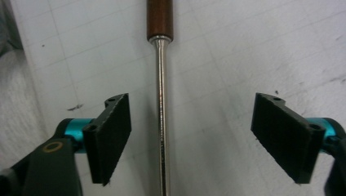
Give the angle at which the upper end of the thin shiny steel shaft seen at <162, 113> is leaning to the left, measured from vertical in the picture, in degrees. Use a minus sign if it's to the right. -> 2
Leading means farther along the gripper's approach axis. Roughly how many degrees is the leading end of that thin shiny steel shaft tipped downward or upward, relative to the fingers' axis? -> 65 degrees up
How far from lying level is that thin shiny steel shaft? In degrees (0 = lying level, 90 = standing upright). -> 1 degree
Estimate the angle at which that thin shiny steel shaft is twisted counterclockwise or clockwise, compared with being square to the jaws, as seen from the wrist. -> 3 degrees CCW
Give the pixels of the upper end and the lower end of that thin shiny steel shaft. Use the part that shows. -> <159, 36> and <165, 195>
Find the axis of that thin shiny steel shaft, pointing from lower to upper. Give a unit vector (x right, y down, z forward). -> x=-0.04, y=-0.99, z=0.12
